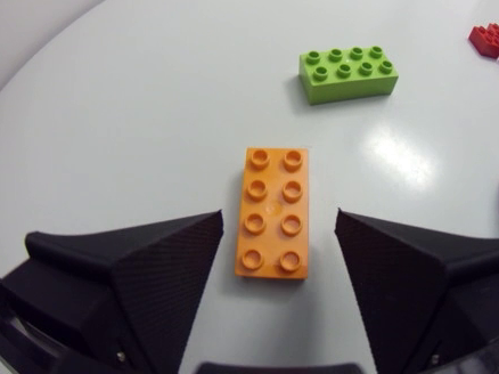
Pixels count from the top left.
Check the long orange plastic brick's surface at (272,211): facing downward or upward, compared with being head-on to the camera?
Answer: Up.
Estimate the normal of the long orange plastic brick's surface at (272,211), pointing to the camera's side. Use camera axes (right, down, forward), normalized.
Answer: (-0.08, -0.37, -0.93)
